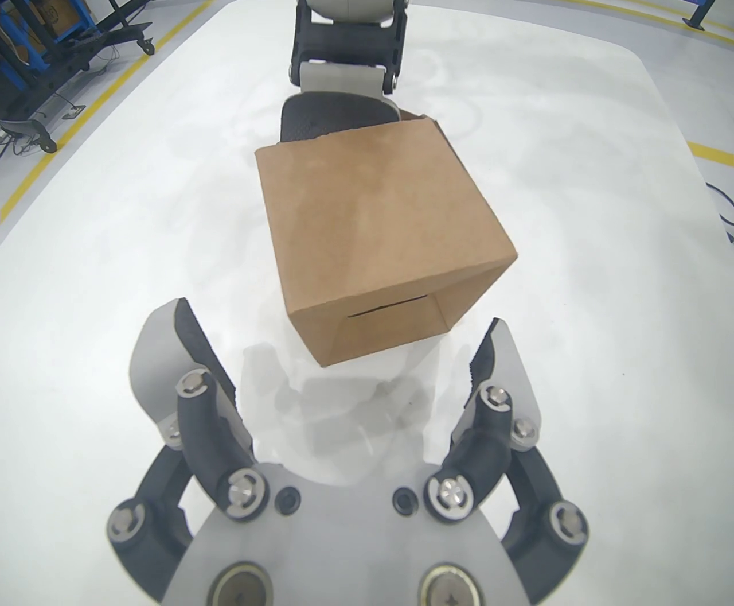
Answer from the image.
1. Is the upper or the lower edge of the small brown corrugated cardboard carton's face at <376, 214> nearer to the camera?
lower
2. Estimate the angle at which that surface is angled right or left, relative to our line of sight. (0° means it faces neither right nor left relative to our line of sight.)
right by 3 degrees
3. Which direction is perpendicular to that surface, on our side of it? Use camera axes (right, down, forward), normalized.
[0.02, -0.40, -0.91]
